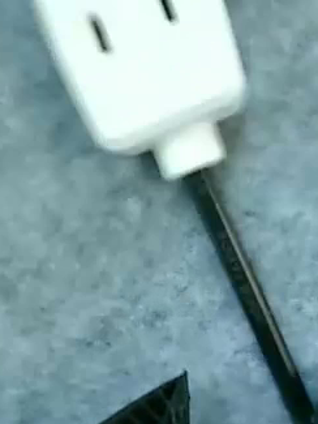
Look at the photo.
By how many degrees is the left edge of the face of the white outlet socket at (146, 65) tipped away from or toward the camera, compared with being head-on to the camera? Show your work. Normal (right, down, forward): x=-0.11, y=0.00, z=-0.99
Result: 7 deg away
